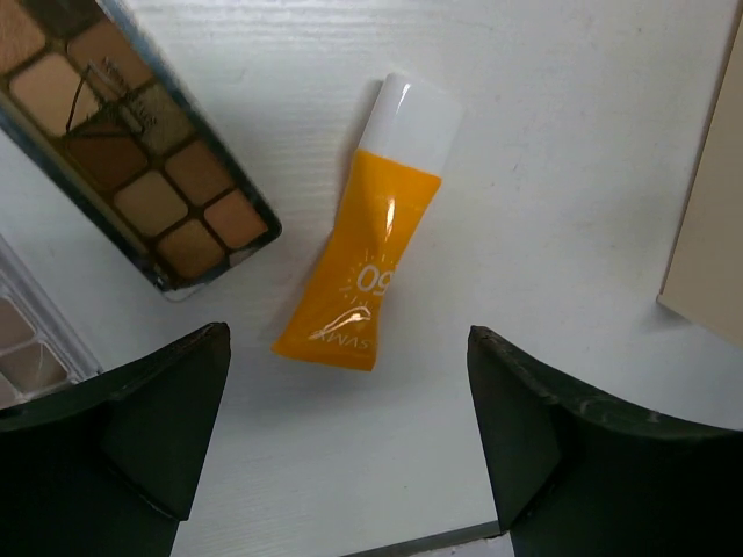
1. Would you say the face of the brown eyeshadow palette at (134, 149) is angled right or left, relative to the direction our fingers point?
Right.
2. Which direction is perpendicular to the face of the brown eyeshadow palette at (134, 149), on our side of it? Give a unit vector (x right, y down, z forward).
[0.26, 0.41, -0.88]
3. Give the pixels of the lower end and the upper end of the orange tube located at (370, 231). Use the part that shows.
(316, 368) and (428, 85)
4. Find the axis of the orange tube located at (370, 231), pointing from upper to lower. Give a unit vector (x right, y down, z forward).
[-0.37, 0.90, 0.25]
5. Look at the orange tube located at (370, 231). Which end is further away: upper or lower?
Lower.
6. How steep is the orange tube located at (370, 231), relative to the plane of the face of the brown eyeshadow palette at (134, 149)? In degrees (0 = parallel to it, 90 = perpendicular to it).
3°.
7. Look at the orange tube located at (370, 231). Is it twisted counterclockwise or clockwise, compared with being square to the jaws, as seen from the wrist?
Clockwise.
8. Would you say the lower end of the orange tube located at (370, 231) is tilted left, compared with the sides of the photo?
Yes.
